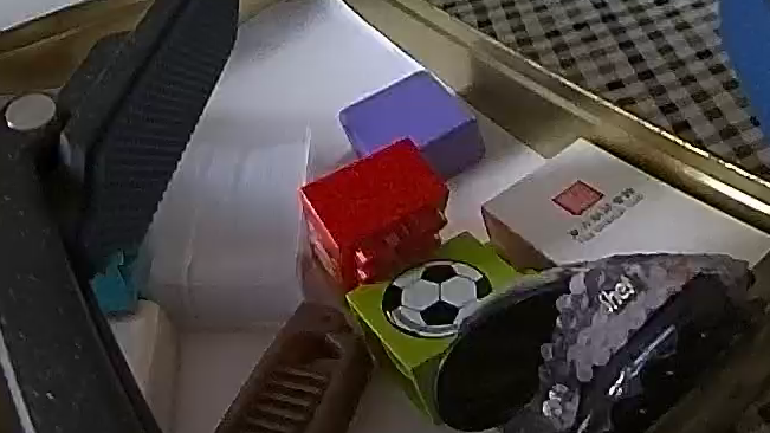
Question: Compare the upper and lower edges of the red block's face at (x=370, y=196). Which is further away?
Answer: Upper

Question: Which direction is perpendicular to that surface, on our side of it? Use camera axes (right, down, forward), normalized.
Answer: x=-0.08, y=-0.40, z=-0.91

